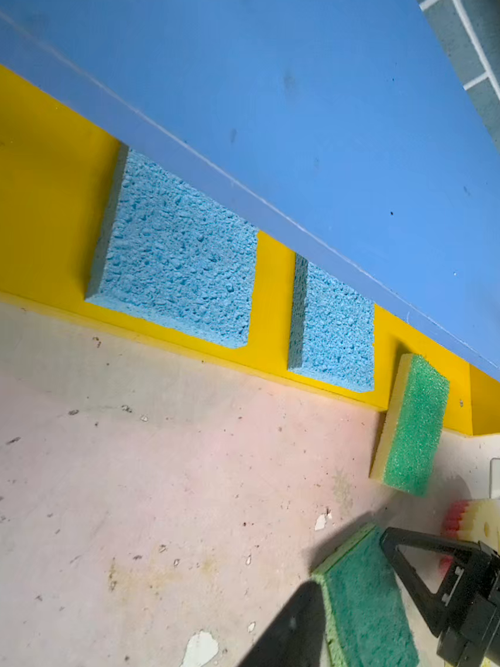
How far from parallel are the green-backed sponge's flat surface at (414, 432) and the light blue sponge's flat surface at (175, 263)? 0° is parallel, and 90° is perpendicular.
7°
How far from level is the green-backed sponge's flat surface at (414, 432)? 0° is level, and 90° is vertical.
7°
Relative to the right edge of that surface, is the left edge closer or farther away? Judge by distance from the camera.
closer
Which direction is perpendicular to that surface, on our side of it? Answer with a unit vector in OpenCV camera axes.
(0.53, -0.12, -0.84)
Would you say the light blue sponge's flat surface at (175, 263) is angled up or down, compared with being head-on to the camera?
up
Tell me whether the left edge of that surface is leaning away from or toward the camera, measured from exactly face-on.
toward the camera
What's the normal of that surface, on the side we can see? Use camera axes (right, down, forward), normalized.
(0.56, -0.22, -0.80)
